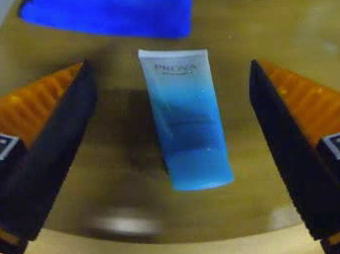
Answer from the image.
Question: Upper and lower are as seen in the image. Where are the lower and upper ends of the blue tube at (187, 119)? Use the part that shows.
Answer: (202, 190) and (172, 45)

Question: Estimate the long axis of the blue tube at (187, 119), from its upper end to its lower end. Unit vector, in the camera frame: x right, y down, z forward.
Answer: [0.12, 0.92, -0.36]

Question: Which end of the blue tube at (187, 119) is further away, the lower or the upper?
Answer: Upper

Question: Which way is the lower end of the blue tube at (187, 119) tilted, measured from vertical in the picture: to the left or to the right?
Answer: Right

